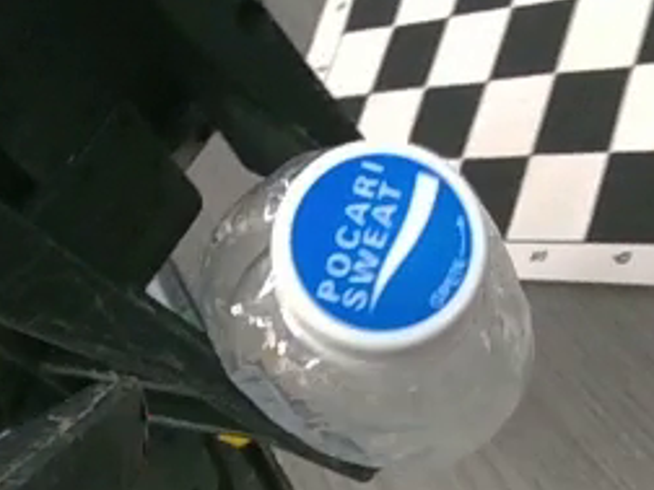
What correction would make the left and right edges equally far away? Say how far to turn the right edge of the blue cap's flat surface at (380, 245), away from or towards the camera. 0 deg
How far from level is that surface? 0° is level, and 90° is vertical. 45 deg
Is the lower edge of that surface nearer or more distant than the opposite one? nearer
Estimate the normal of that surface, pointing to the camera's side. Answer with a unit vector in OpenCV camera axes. (-0.05, -0.22, -0.97)
